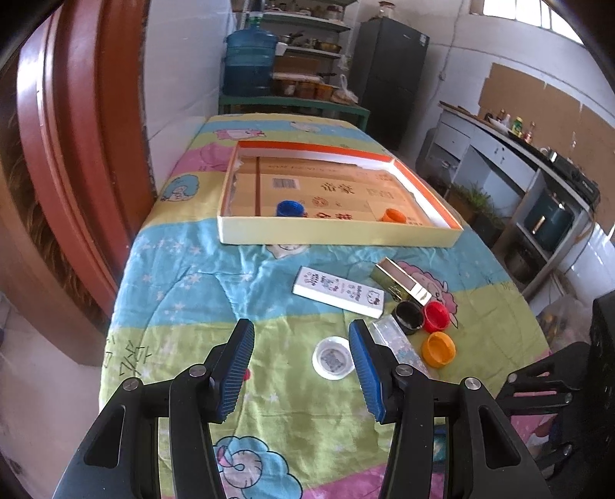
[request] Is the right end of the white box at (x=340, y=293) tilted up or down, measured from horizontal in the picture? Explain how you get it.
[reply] Ends: right (x=384, y=307); left (x=295, y=279)
Result: Down
